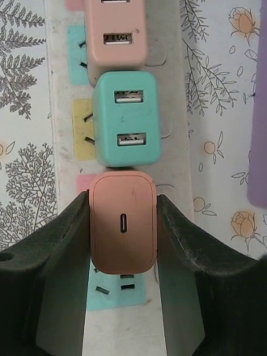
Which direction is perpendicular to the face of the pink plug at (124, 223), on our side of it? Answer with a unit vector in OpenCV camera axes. (0.13, 0.10, -0.99)
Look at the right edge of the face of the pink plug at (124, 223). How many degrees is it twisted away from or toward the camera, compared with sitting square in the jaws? Away by 6°.
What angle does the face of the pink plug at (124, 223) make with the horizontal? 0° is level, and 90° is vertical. 3°.
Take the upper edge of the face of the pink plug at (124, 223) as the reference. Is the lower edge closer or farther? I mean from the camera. Farther.
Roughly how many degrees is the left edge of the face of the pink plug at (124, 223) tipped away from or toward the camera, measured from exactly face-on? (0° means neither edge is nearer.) Toward by 6°.
